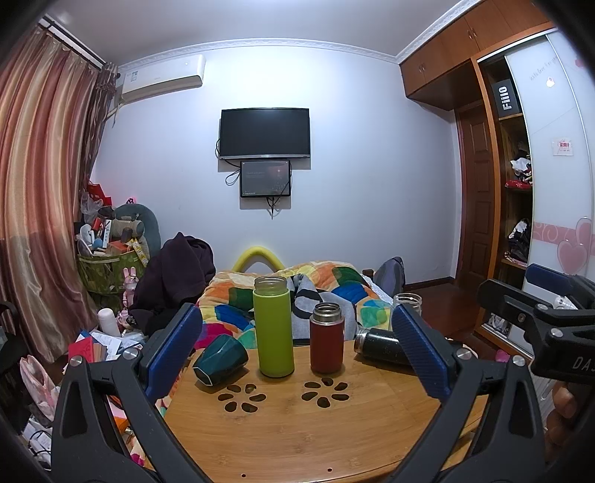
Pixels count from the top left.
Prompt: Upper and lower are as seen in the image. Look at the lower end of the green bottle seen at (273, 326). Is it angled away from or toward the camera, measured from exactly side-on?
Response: Away.

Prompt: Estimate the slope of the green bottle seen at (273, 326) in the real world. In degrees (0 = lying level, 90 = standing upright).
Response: 88 degrees.

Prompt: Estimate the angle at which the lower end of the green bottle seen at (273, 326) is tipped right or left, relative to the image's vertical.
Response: Right by 4 degrees.

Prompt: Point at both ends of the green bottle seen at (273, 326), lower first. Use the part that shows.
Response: (277, 377) and (270, 275)

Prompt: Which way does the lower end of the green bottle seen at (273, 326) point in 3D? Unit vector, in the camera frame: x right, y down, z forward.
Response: x=0.03, y=1.00, z=0.07

